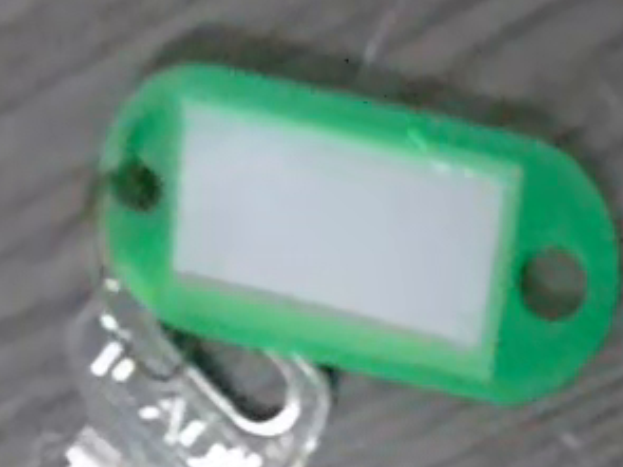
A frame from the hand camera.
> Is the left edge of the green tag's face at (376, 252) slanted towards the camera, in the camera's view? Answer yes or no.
no
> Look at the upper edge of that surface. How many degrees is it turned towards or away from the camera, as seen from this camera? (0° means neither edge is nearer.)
7 degrees towards
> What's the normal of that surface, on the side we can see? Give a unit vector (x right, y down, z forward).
x=-0.21, y=0.12, z=-0.97
